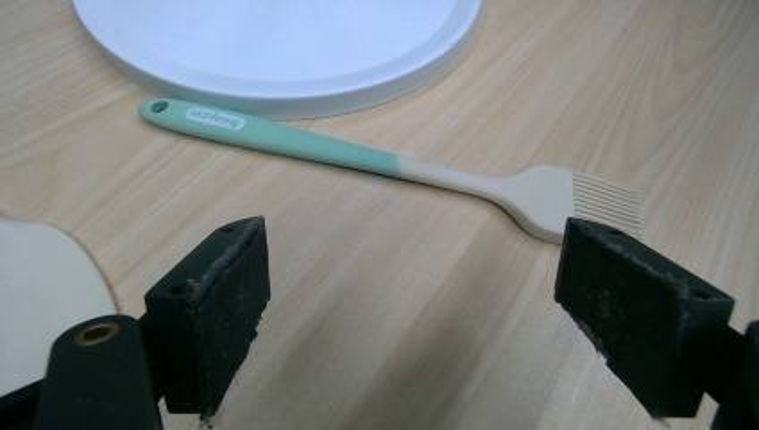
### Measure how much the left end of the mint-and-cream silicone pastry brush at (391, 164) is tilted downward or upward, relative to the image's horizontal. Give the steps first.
Ends: left (140, 107); right (641, 223)
Result: up by 13°

